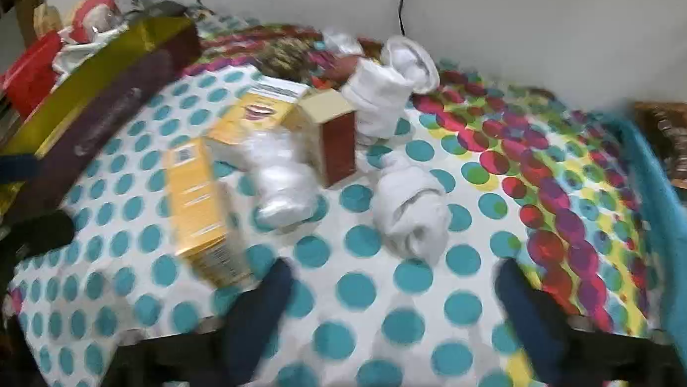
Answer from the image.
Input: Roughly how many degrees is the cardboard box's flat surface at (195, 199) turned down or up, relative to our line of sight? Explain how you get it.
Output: Normal (right, down, forward): [-0.01, -0.59, -0.80]
Result: Up by 39°.
